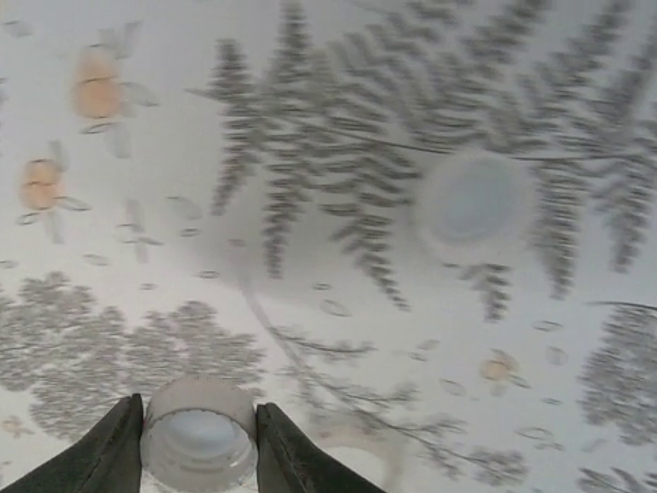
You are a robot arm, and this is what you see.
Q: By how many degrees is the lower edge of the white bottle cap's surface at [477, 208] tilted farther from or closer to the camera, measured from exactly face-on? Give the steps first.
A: Normal (right, down, forward): x=0.06, y=0.33, z=-0.94
Result: farther from the camera by 17°
